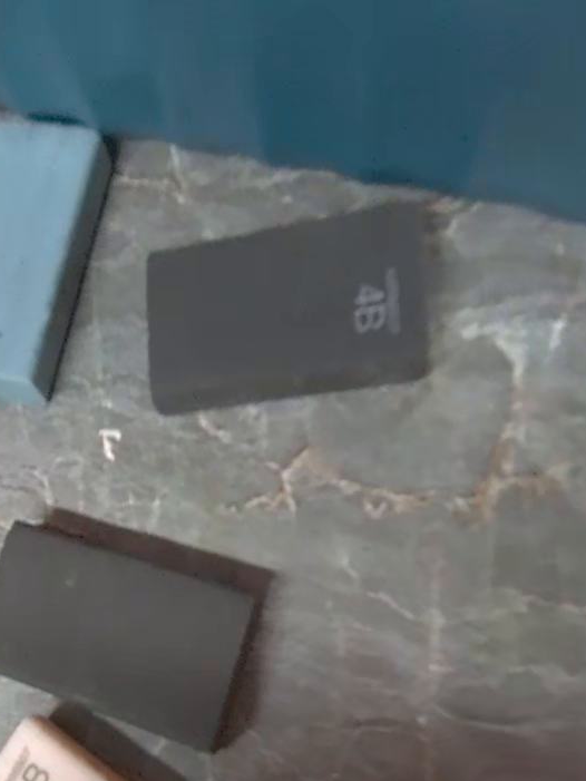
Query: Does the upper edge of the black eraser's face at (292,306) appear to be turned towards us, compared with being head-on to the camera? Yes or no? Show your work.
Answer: Normal (right, down, forward): x=-0.08, y=-0.38, z=-0.92
Result: No.
